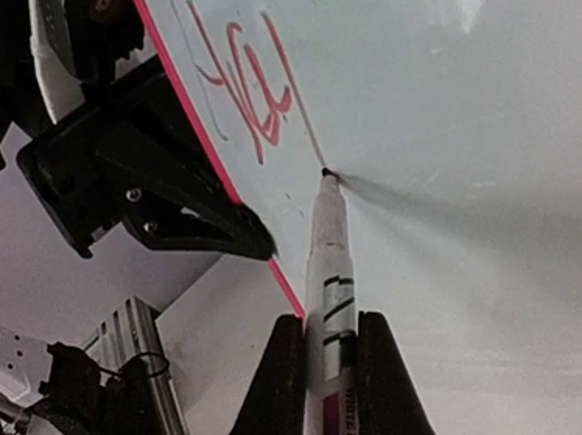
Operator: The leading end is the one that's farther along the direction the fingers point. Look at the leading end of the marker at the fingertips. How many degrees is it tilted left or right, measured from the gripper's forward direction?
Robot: left by 1 degree
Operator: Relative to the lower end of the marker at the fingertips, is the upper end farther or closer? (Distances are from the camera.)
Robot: farther
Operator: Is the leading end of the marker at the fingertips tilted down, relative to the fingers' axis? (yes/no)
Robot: yes
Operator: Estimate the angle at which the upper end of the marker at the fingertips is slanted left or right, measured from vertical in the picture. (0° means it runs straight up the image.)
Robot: left by 1 degree
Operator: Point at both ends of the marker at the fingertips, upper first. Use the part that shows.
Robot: <327, 170> and <333, 434>
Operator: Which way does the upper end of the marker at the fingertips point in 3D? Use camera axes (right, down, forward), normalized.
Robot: [0.05, -0.55, 0.83]
